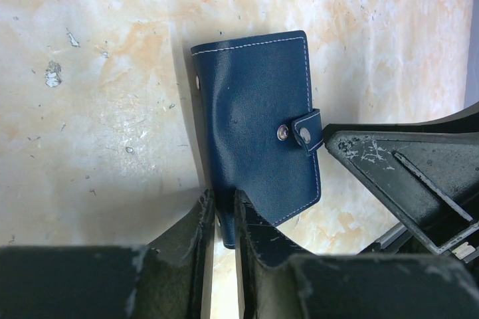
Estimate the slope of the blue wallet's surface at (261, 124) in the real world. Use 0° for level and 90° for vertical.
8 deg
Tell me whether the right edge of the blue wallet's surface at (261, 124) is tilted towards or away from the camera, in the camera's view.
Away
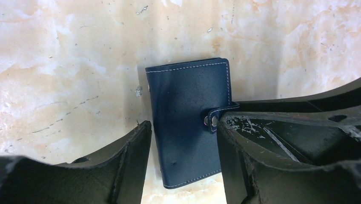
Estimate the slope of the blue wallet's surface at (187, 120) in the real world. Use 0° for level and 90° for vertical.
2 deg
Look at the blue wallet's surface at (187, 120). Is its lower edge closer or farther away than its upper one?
Farther away
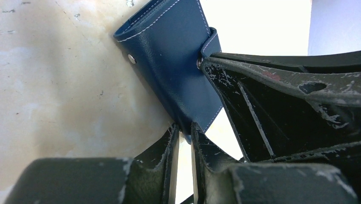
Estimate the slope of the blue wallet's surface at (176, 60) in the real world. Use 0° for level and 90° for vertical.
6 deg
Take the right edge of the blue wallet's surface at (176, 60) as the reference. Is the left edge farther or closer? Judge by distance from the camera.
Closer
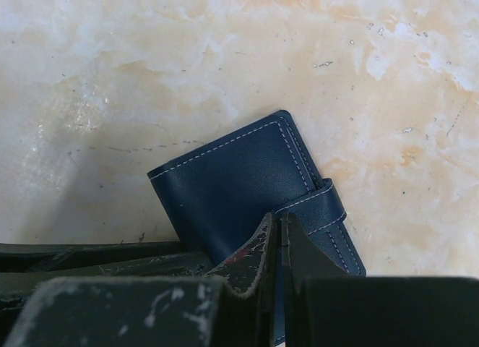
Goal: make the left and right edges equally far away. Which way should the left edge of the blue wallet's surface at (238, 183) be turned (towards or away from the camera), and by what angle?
0 deg
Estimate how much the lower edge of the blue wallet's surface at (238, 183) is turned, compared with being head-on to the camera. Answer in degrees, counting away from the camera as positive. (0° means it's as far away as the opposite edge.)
2
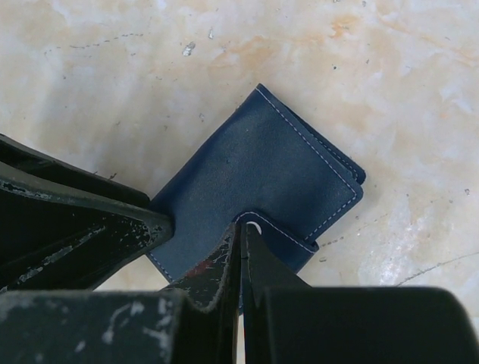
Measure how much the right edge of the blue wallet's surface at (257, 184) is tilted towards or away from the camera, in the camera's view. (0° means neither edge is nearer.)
Towards by 11 deg
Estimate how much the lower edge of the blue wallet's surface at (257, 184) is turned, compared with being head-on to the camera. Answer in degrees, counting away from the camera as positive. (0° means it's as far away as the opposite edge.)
1
